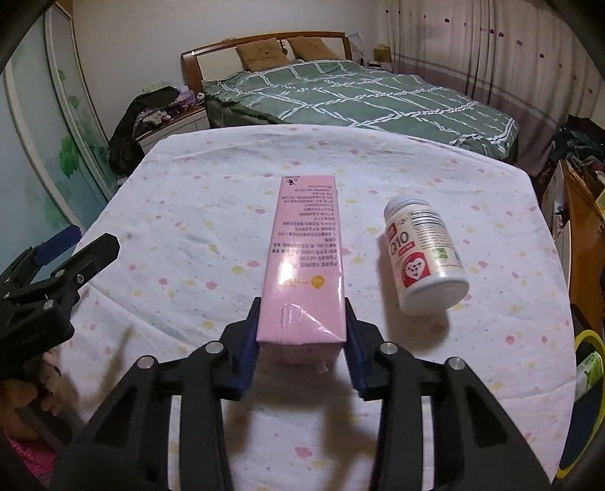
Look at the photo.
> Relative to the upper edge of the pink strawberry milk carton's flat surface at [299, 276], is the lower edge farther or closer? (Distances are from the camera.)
Closer.
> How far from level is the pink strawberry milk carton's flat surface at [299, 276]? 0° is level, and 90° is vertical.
2 degrees.
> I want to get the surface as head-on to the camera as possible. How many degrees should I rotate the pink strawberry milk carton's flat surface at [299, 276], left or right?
Turn it right by 4 degrees.
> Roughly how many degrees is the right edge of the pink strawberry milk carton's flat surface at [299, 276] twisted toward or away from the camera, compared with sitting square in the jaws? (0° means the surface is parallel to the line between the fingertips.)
Toward the camera by 3 degrees.
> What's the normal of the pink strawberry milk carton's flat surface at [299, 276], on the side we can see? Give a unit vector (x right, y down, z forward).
[-0.05, -0.63, -0.78]
